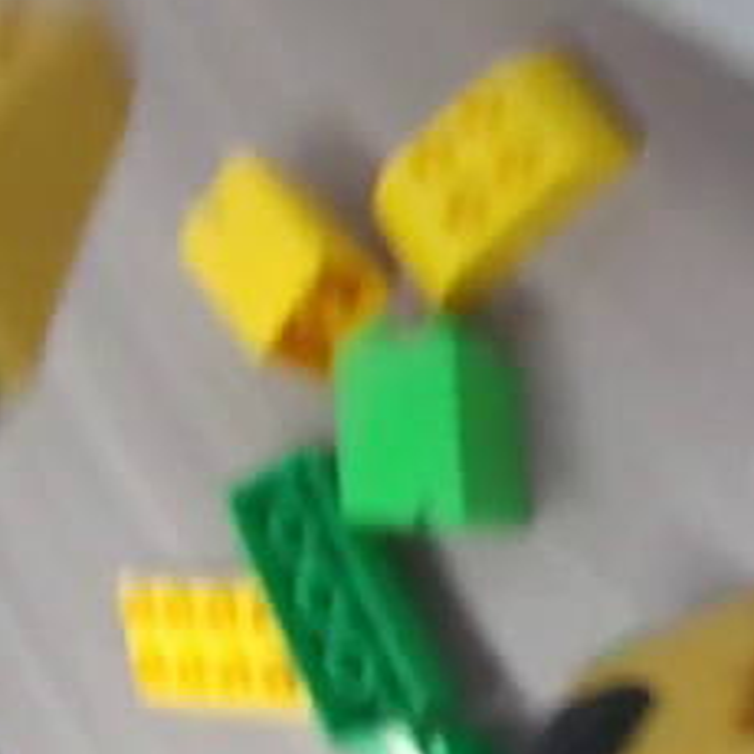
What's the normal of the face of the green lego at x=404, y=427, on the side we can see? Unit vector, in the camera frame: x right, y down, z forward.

x=-0.51, y=-0.15, z=-0.85

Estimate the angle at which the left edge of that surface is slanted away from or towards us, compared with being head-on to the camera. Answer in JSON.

{"direction": "away", "degrees": 30}

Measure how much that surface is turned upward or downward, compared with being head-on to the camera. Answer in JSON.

{"direction": "up", "degrees": 8}

